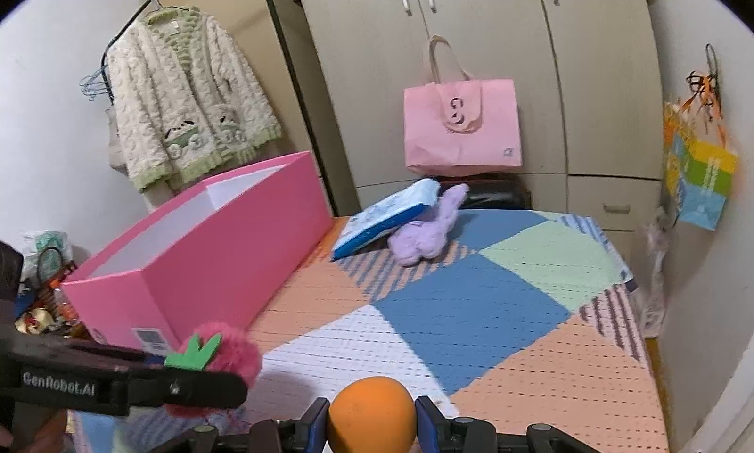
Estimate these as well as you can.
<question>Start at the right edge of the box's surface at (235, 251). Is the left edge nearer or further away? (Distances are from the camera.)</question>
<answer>nearer</answer>
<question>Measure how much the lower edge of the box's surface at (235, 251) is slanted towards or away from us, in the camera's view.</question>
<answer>towards by 7°</answer>
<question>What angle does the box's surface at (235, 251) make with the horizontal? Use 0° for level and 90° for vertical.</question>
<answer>90°</answer>
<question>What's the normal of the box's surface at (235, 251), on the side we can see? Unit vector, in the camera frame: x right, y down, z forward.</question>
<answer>[0.94, -0.07, -0.34]</answer>
